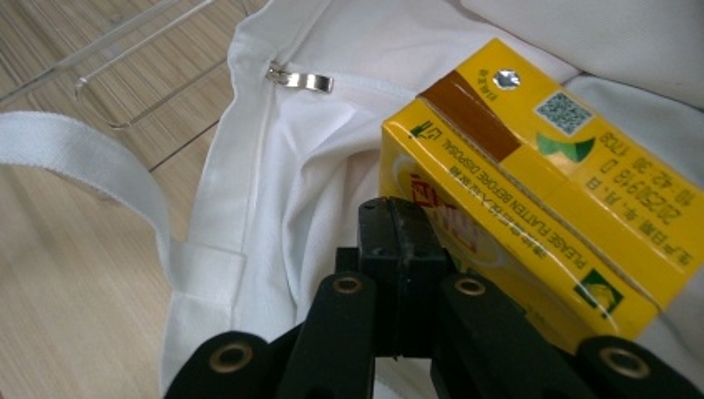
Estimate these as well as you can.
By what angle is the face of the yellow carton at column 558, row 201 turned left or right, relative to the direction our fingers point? 7 deg left.
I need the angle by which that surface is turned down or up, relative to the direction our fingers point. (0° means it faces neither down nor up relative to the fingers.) 38 deg up.
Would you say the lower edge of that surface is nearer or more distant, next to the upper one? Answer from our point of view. Nearer.
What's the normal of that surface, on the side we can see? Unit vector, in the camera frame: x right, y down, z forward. x=-0.08, y=-0.33, z=-0.94
